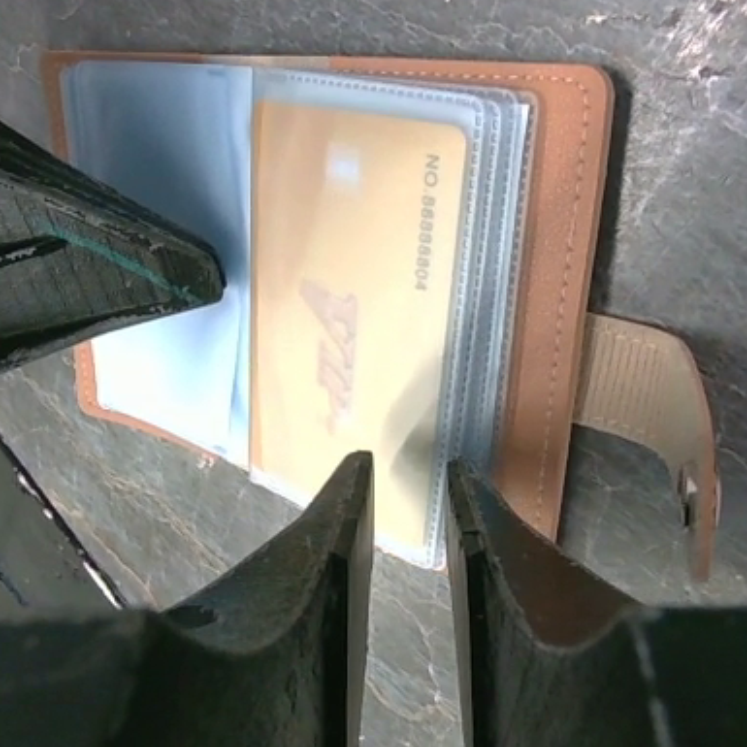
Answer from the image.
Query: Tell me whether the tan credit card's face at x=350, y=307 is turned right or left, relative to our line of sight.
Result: left
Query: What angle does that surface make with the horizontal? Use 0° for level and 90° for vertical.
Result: 2°
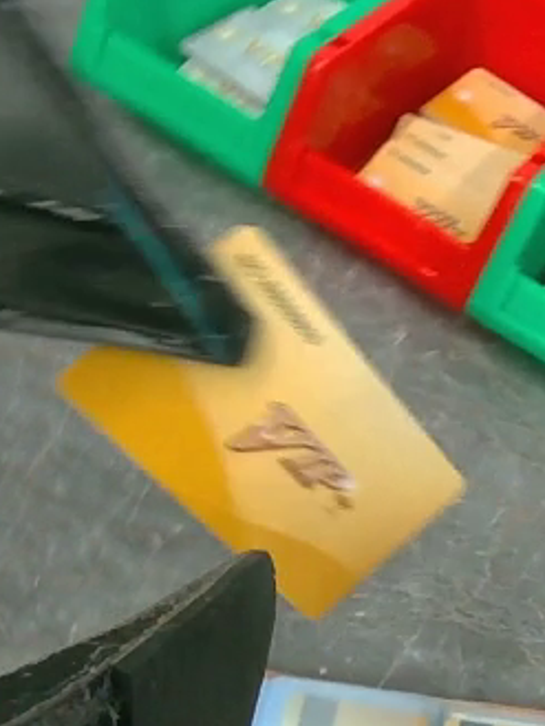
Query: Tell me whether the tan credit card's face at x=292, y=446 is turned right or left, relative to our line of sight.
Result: right
